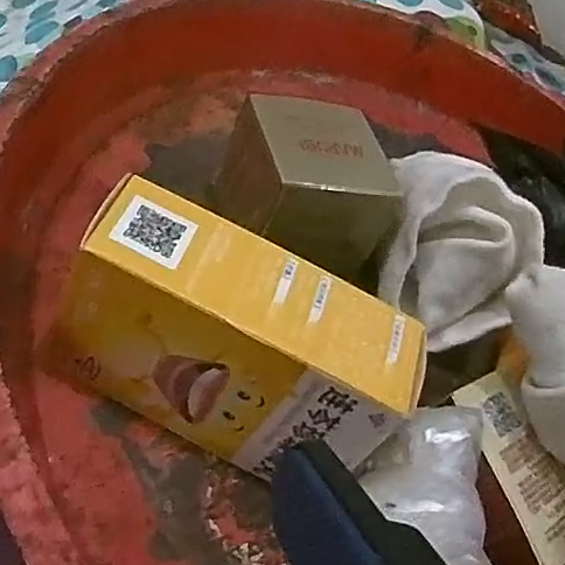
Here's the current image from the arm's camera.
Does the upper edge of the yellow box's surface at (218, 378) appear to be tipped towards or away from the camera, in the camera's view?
Towards.

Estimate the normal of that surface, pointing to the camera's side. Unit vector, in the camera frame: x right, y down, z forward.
(-0.25, 0.64, -0.72)

